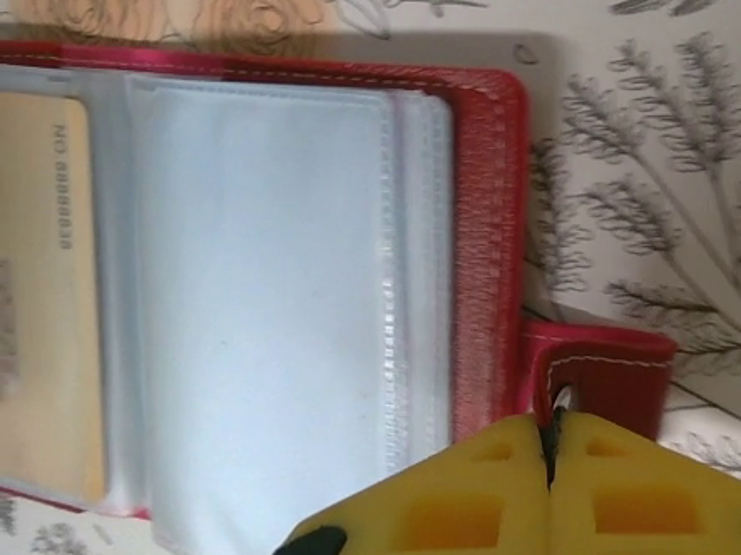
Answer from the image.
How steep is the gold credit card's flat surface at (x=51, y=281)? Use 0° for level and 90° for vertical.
3 deg
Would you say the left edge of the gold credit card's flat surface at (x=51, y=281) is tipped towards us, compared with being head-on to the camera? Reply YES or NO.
NO
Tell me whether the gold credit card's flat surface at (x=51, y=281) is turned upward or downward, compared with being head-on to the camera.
downward
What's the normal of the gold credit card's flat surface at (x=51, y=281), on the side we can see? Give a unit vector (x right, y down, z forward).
x=-0.53, y=0.28, z=-0.80
